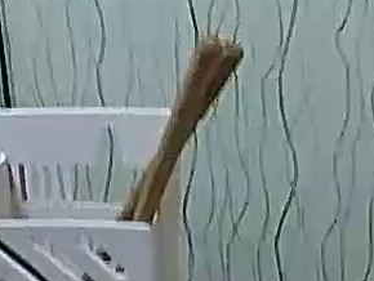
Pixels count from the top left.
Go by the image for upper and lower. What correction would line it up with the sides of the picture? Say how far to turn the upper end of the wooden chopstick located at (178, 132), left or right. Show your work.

Ends: upper (225, 38); lower (131, 226)
Result: turn it 27° left

